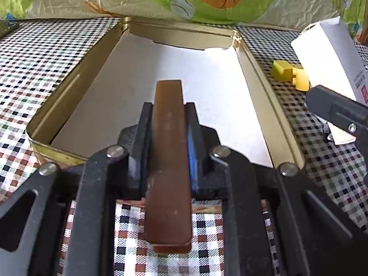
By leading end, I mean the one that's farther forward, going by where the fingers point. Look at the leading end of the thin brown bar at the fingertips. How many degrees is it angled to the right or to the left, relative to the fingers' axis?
1 degree right

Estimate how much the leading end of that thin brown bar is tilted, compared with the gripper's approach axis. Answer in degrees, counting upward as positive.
11

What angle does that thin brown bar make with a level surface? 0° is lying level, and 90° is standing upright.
1 degree

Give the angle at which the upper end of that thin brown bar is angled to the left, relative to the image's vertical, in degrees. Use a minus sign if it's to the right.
0

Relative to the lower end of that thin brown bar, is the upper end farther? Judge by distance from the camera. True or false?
true

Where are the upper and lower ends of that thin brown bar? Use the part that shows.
(169,80) and (168,253)

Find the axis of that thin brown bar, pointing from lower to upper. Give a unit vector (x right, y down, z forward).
x=-0.05, y=-0.75, z=0.66

